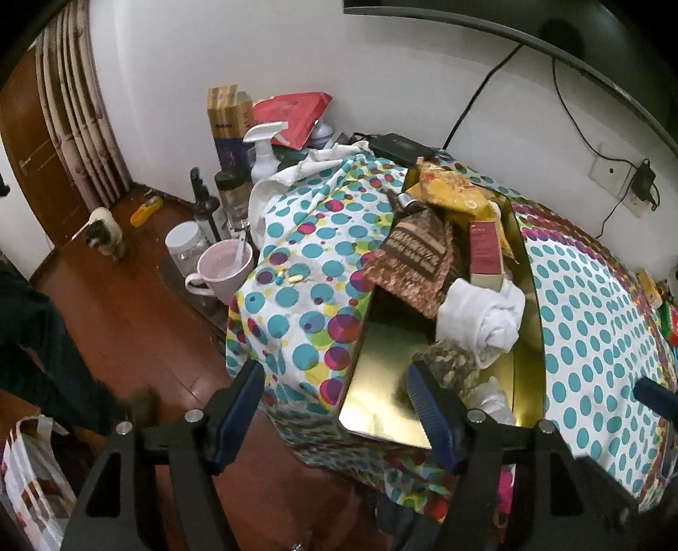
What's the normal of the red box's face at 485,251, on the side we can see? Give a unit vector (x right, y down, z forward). [-0.29, -0.50, -0.81]
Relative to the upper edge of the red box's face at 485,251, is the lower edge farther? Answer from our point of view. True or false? false
